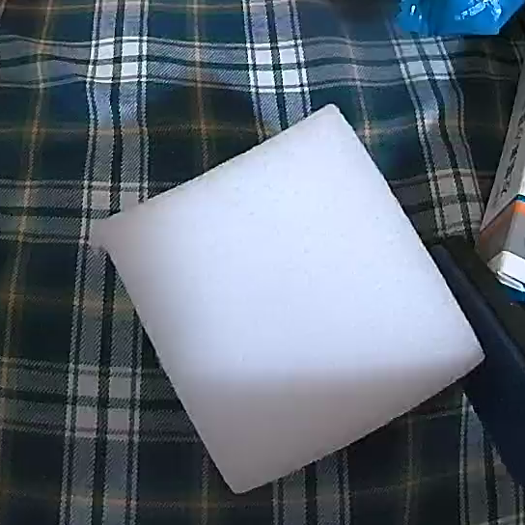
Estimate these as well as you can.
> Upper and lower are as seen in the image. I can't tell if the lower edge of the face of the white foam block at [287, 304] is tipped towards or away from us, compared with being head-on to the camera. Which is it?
Towards us
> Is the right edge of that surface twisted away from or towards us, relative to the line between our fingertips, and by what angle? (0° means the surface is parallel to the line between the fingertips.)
Towards us by 6 deg
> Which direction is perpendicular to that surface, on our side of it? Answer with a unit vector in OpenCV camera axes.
[0.05, -0.24, -0.97]
